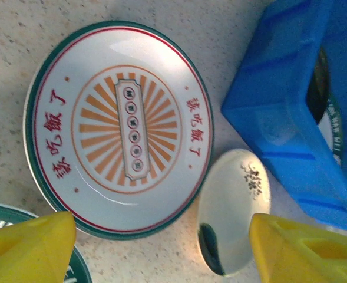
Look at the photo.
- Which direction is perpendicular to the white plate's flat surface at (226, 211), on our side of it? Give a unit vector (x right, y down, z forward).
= x=0.67, y=0.01, z=-0.74
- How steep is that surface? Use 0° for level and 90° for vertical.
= 2°
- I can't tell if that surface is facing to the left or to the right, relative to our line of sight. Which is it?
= right
